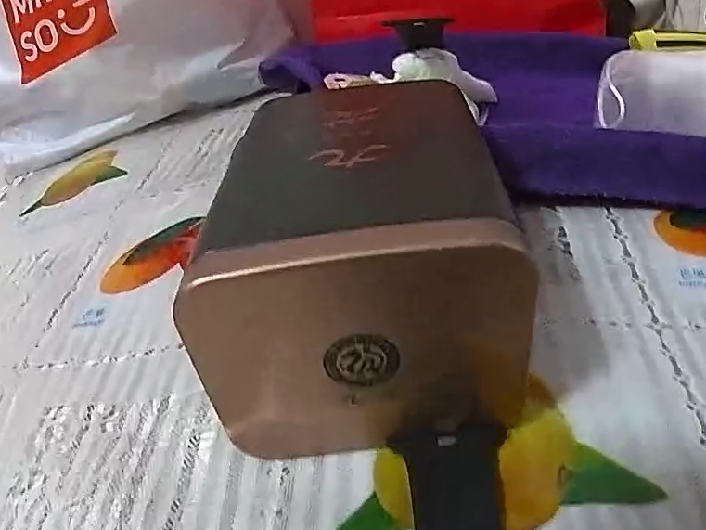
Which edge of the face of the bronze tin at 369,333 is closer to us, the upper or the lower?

The upper edge.

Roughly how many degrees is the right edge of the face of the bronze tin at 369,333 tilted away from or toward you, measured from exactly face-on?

2 deg away from me.

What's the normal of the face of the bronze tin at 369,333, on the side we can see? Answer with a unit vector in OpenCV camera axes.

x=0.00, y=0.53, z=-0.85

